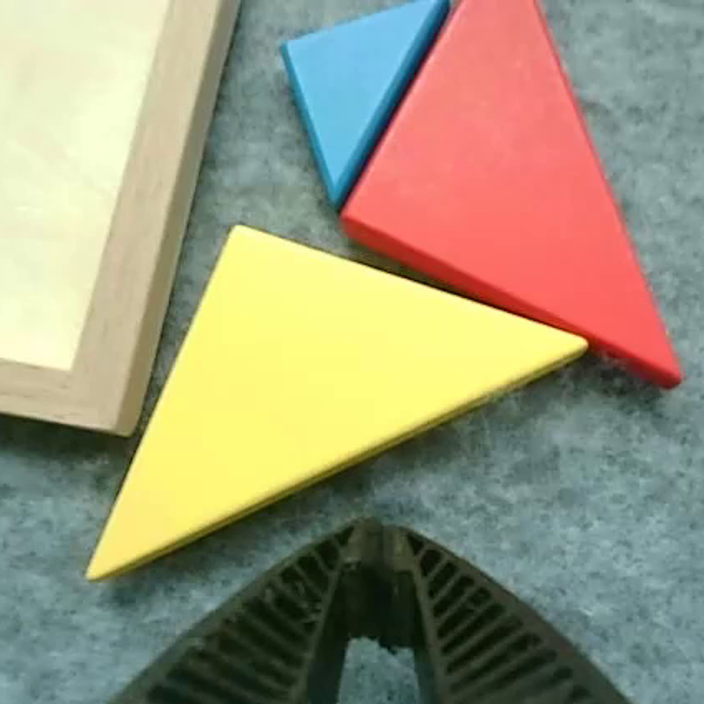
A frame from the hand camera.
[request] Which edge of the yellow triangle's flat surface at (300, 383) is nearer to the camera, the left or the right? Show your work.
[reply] Normal (right, down, forward): (-0.11, -0.23, -0.97)
Result: the right edge
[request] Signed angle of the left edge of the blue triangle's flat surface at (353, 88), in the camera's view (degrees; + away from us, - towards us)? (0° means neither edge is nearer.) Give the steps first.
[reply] Normal (right, down, forward): (-0.10, -0.22, -0.97)
Result: 6
